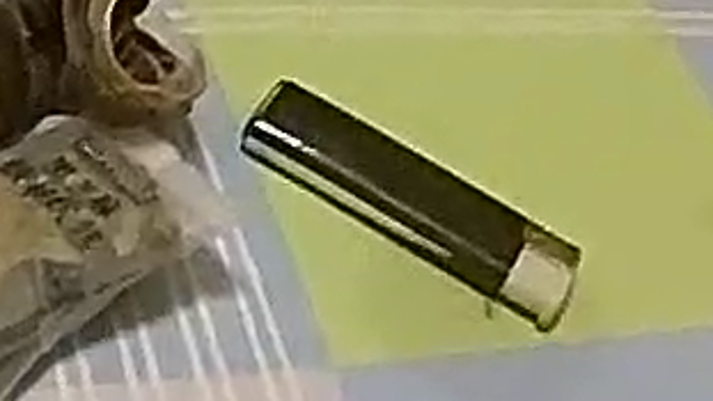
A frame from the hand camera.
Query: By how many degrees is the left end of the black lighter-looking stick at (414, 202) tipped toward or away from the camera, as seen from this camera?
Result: away from the camera by 2 degrees
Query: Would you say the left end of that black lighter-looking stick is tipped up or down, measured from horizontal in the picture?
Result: up
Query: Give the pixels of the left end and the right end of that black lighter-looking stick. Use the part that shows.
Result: (254, 106) and (572, 298)
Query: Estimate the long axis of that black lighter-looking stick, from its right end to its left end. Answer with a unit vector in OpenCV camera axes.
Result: [-0.86, -0.51, 0.07]
